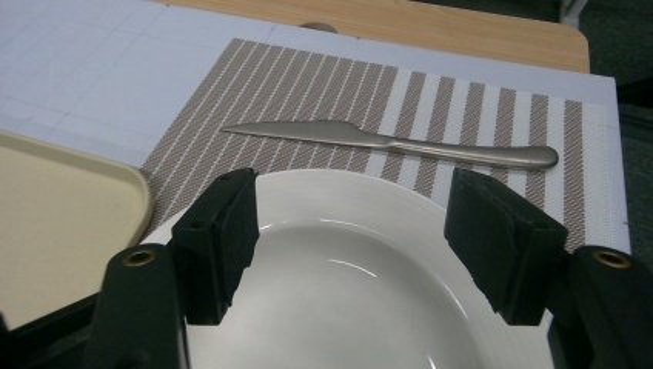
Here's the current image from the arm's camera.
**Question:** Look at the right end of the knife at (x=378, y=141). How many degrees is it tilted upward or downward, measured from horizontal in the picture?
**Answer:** 7° downward

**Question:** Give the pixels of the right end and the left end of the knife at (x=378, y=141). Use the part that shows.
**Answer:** (x=557, y=165) and (x=221, y=121)

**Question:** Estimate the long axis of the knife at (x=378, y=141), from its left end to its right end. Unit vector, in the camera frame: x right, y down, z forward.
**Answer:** x=0.97, y=0.15, z=-0.17

